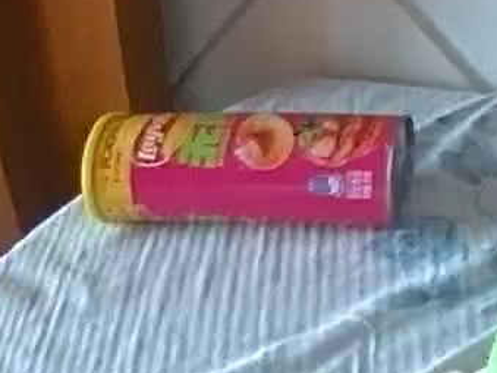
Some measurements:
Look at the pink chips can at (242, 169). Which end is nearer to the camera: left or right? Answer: The right end
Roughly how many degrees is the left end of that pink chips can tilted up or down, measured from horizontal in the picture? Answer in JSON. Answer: {"direction": "up", "degrees": 2}
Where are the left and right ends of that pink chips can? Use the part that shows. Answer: (79, 168) and (407, 178)
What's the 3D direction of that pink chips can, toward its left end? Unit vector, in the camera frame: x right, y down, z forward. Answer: x=-0.94, y=-0.07, z=0.34
